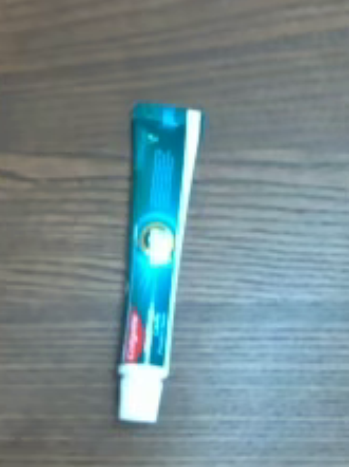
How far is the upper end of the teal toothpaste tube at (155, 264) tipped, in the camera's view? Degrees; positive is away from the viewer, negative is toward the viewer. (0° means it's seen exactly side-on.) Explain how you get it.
Ends: upper (170, 106); lower (140, 422)
Axis, lower to upper (right, down, forward): [0.08, -0.93, 0.35]
Result: 19
